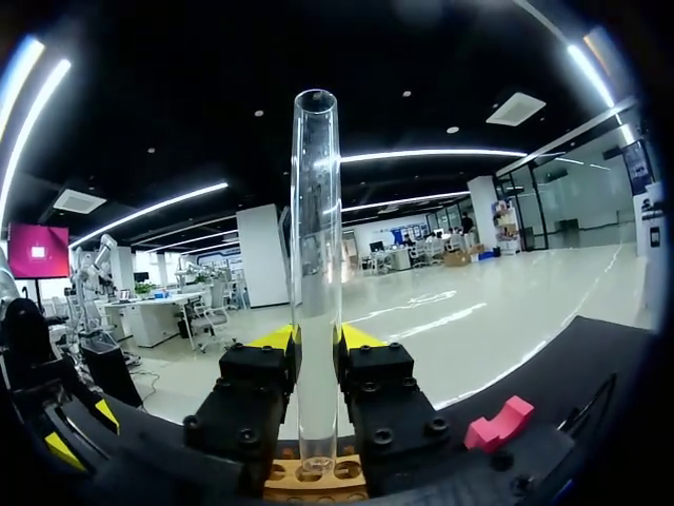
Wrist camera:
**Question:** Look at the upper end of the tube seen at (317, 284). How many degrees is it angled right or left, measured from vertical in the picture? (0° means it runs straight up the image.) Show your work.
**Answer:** Ends: upper (317, 90); lower (320, 473)
Result: 1 deg left

